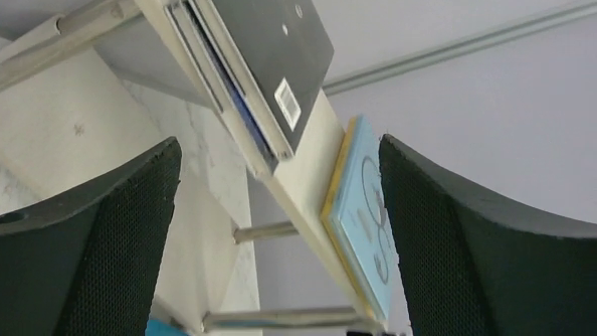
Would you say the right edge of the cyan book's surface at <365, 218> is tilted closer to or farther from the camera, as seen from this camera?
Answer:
Farther
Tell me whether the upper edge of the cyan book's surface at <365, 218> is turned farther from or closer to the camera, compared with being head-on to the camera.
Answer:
Farther
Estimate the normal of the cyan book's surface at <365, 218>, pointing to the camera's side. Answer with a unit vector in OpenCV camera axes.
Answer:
(0.86, -0.20, -0.47)
